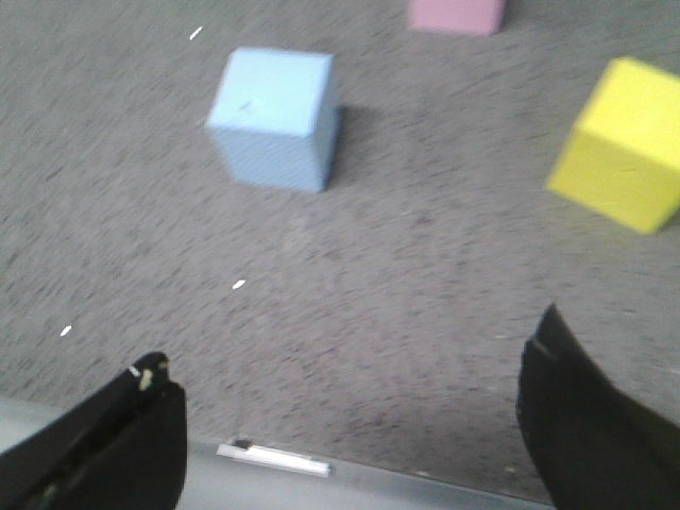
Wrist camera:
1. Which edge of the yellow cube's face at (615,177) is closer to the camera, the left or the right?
right
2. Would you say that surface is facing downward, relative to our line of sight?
yes
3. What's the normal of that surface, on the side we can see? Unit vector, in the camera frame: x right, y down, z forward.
(-0.58, 0.76, -0.31)
